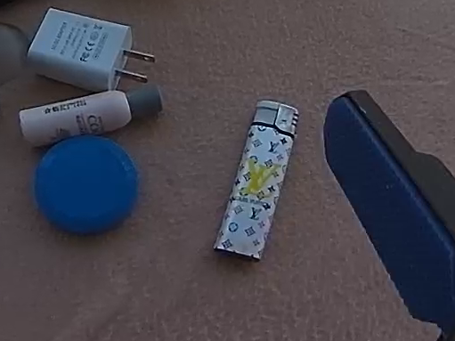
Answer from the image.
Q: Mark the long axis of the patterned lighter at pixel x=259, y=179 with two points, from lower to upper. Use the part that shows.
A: x=238, y=255 and x=277, y=101
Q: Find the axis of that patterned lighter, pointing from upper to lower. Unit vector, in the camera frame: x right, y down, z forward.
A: (-0.23, 0.91, -0.33)
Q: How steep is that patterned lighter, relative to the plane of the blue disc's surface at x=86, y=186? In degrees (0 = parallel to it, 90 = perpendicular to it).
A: 0°
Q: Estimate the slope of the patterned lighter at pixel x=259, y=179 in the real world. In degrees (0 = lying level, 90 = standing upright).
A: 1°
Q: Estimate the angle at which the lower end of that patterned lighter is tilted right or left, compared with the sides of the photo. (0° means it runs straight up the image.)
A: left by 14°
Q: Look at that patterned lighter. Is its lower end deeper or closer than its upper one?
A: closer
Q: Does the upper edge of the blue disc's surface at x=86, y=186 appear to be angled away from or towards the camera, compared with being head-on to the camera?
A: away
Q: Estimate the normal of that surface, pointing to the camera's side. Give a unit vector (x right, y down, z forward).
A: (0.12, -0.30, -0.95)
